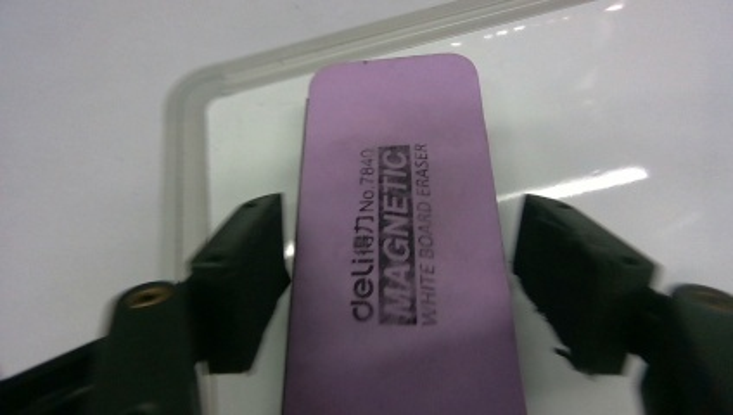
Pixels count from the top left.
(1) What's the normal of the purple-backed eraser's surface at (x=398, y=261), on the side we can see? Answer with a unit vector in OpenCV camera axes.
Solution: x=-0.08, y=-0.32, z=-0.95
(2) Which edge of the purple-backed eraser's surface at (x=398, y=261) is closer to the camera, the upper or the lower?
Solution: Lower.
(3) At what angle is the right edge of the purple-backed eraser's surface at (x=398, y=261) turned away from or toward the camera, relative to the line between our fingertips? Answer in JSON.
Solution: {"direction": "toward", "degrees": 5}
